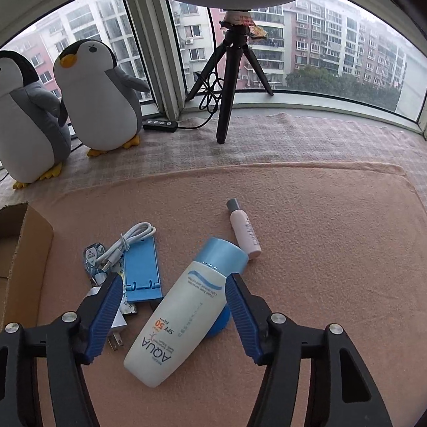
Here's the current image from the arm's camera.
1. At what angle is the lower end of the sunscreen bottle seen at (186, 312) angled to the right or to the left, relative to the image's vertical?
To the left by 33°.
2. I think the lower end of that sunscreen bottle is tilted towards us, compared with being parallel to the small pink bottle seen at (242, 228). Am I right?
No.
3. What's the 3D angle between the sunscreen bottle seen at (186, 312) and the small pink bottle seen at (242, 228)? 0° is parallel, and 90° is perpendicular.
43°.
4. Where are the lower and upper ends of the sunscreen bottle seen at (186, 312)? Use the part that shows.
(138, 380) and (228, 241)
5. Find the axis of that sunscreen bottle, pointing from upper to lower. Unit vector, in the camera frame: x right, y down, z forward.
(-0.46, 0.76, -0.46)
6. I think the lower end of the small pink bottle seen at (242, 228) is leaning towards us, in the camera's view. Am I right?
Yes.
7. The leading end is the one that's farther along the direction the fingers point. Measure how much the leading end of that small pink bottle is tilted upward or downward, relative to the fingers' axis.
Upward by 37°.
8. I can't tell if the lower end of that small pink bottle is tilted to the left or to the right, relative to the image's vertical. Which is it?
To the right.
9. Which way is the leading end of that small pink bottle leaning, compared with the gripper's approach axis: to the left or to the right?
To the left.
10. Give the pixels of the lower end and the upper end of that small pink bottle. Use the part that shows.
(254, 258) and (230, 199)
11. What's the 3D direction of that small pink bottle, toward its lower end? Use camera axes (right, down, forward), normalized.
(0.26, 0.76, -0.60)
